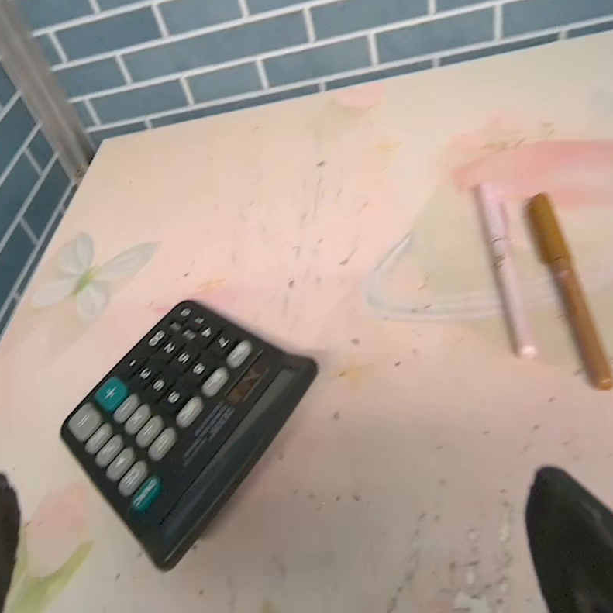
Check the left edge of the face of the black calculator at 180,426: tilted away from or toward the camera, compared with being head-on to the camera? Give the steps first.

Normal (right, down, forward): [-0.30, -0.67, -0.68]
Result: away from the camera

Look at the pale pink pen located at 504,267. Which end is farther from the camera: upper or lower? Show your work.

Ends: upper 485,182; lower 525,358
Axis, lower to upper (right, down, forward): [0.08, -0.82, 0.57]
Result: the upper end

